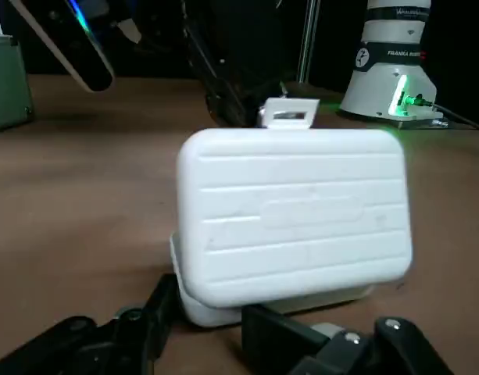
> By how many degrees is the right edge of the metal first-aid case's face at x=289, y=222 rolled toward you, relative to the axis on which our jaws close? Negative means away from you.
-14
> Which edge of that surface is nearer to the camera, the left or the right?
the left edge
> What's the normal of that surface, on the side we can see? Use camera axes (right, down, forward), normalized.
x=0.26, y=0.00, z=-0.97
